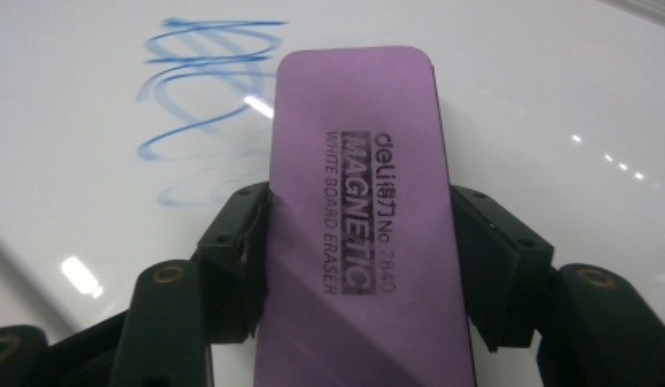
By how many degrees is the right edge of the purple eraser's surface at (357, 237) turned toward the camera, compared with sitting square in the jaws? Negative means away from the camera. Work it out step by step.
Normal (right, down, forward): [-0.06, -0.33, -0.94]
Line between the fingertips: [1.00, 0.01, 0.04]
Result: 5
